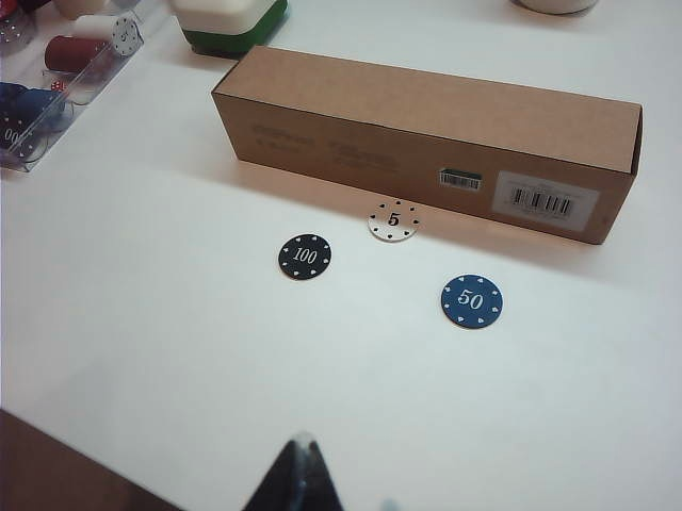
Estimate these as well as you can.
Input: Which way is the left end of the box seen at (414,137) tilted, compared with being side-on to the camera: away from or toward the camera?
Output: away from the camera
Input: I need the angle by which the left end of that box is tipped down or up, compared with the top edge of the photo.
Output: up by 13 deg
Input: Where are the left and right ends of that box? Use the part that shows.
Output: (213,88) and (631,188)
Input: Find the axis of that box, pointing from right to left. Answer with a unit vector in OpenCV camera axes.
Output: x=-0.90, y=-0.30, z=0.32
